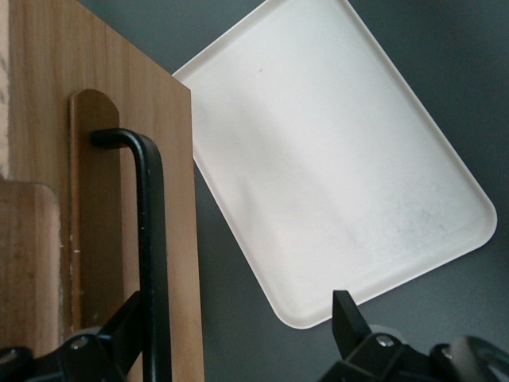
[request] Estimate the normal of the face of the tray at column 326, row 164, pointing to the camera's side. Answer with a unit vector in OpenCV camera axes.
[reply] (-0.31, -0.03, -0.95)
